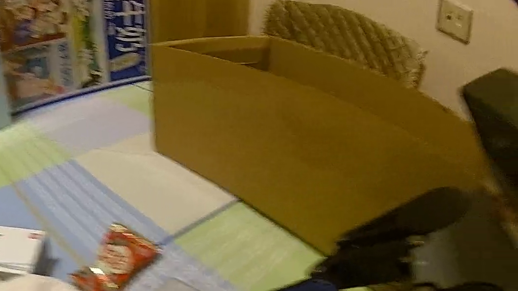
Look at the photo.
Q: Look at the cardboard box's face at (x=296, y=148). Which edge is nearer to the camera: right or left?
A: right
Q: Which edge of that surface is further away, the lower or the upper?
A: lower
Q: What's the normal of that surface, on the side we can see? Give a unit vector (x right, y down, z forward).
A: (-0.60, 0.28, -0.75)
